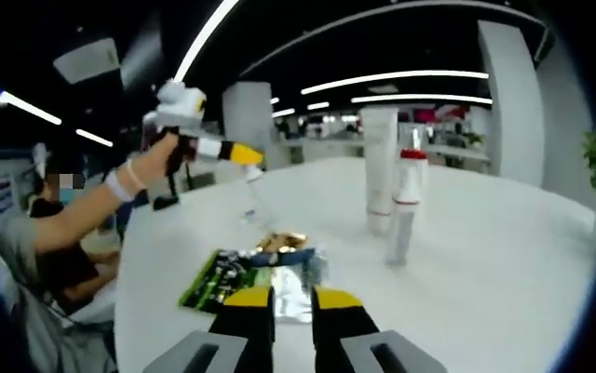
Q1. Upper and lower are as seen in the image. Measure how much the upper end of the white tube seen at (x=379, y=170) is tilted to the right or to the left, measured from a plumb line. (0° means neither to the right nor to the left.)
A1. 0°

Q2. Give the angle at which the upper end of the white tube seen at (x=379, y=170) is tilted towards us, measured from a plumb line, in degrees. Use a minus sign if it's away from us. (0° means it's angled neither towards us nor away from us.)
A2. -1

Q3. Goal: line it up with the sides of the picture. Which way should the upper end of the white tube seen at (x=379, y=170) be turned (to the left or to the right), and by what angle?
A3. turn it 1° left

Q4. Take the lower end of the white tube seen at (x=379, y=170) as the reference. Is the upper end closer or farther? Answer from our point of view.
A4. closer

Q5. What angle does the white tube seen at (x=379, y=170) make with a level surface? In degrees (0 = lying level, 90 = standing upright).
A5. 89°

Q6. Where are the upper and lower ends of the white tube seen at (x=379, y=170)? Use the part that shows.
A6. (x=377, y=107) and (x=376, y=233)

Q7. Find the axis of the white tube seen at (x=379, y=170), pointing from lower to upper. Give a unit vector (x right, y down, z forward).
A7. [-0.07, -0.97, -0.22]

